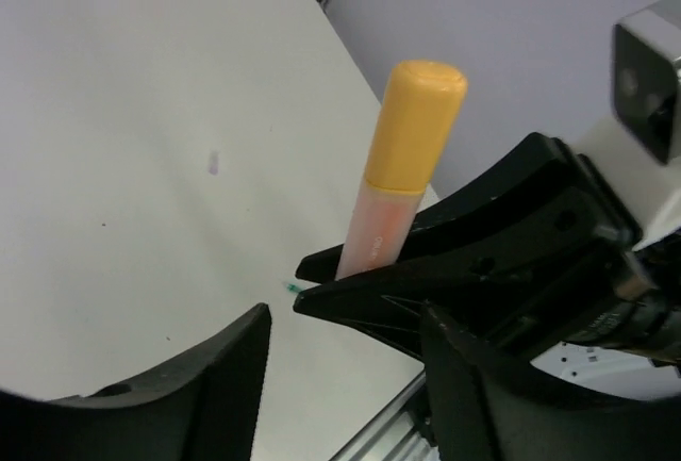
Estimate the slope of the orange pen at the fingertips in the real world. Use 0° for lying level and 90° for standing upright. 63°
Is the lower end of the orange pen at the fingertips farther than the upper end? yep
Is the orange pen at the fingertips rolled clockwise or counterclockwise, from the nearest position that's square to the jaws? clockwise
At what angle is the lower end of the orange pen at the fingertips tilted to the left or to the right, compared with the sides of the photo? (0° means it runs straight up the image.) 19° to the left
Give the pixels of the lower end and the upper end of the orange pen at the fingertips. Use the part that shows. 358,285 and 434,60
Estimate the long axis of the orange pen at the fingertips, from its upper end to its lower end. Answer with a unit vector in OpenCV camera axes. x=-0.17, y=0.70, z=0.70
